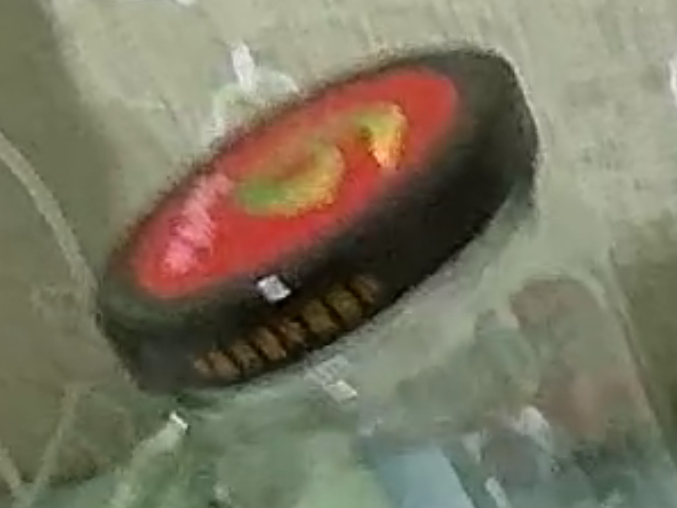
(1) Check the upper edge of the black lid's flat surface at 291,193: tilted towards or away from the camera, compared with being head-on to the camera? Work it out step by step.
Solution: Normal (right, down, forward): [-0.45, -0.77, -0.44]
Result: Away from the camera.
